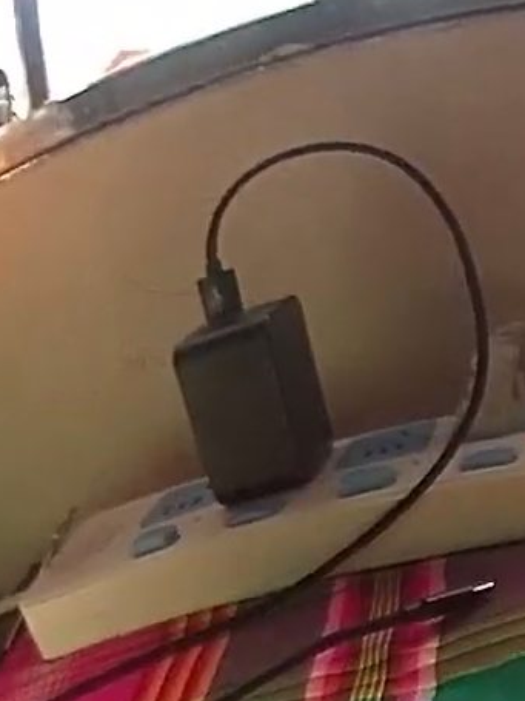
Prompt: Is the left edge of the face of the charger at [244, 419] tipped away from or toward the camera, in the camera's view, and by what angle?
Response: 12° away

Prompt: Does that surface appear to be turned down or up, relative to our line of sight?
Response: down

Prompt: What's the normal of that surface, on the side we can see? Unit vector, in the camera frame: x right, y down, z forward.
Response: (-0.19, 0.28, -0.94)

